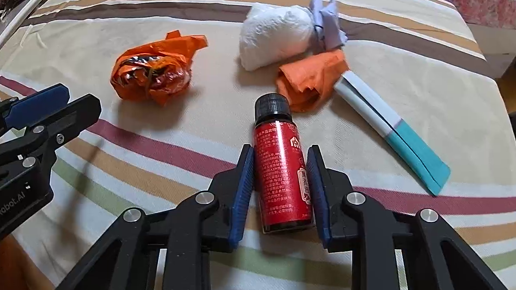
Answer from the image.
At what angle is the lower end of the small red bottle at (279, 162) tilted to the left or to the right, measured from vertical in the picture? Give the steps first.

Ends: lower (289, 231); upper (270, 93)
Result: 8° right

